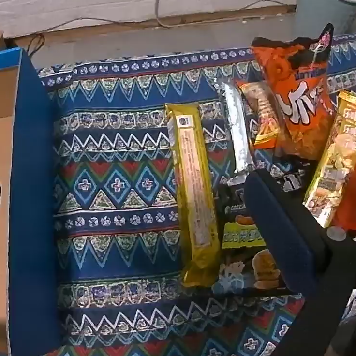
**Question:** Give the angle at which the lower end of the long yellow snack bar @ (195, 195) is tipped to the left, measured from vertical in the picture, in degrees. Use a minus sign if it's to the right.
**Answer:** -6

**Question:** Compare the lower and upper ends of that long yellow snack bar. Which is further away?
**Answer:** upper

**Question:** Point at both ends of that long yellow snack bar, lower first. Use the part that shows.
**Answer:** (203, 288) and (182, 102)

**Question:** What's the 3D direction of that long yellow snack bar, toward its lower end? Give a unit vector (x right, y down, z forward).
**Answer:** x=0.10, y=0.94, z=-0.34

